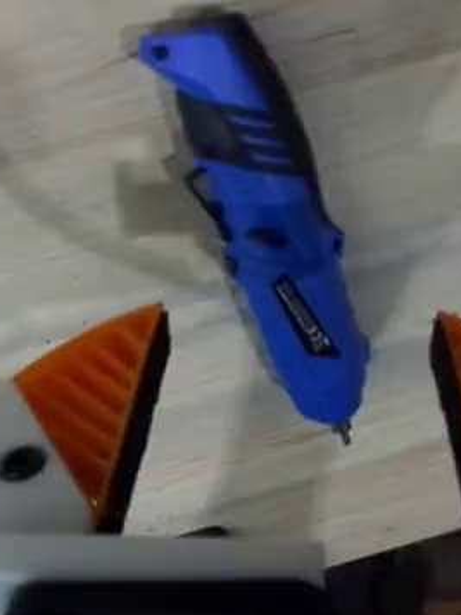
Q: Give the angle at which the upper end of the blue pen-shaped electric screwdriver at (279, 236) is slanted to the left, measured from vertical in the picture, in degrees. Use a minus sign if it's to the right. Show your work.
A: Ends: upper (208, 13); lower (345, 443)
Result: 18
